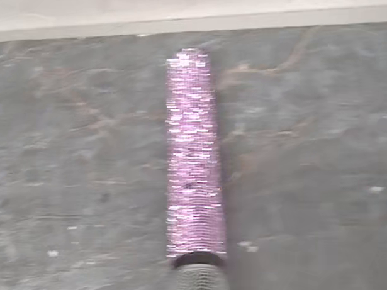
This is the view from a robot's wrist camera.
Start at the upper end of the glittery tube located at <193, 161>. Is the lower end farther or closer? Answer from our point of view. Closer
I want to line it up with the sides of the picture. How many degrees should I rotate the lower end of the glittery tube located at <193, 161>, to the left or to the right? Turn it 2 deg to the left
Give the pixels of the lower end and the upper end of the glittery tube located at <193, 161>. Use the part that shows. <196, 259> and <189, 49>
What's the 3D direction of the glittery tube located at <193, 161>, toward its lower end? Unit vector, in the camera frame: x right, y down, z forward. (0.04, 0.77, -0.64)
